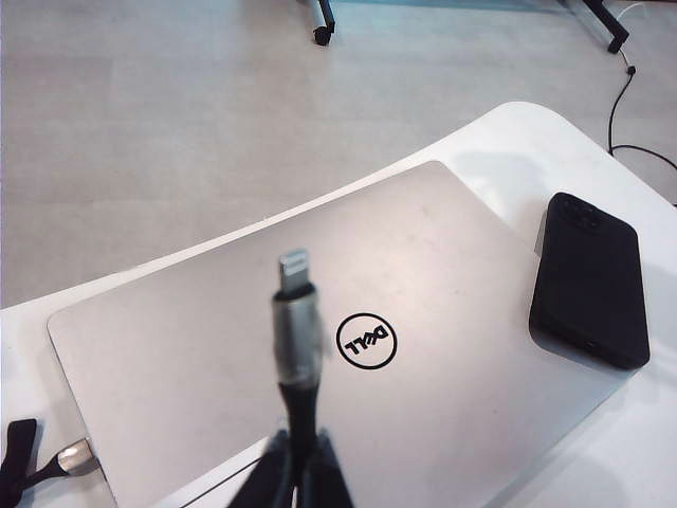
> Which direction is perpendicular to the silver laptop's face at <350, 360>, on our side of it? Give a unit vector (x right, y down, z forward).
x=0.13, y=-0.59, z=-0.80
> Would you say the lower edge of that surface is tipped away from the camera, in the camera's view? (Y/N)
N
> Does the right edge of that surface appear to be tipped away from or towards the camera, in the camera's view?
Away.
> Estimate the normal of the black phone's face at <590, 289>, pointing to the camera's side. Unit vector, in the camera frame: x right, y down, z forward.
x=0.27, y=-0.66, z=-0.71
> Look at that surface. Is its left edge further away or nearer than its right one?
Nearer.
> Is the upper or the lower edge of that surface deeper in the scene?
Upper.
